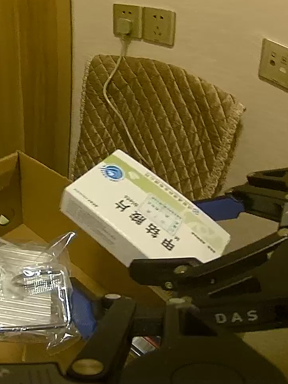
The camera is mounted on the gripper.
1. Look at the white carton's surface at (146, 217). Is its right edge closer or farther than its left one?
Farther.
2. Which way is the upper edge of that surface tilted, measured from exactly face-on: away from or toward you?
Away from me.
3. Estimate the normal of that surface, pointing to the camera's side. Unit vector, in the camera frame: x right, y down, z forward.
x=0.33, y=-0.65, z=-0.68
